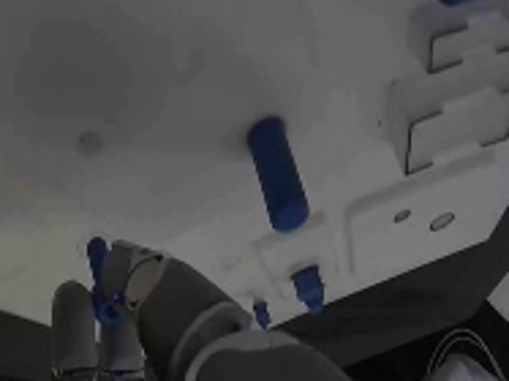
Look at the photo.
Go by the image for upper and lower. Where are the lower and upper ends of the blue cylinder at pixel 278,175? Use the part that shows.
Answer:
294,229 and 261,121
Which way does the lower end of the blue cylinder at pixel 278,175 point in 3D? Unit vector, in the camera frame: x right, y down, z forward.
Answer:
x=0.28, y=0.82, z=-0.51
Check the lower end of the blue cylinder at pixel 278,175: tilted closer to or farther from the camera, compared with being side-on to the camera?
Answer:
Closer
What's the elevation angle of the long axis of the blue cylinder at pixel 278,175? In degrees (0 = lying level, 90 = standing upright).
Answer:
88°
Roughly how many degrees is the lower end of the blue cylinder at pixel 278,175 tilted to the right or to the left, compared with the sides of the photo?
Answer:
17° right
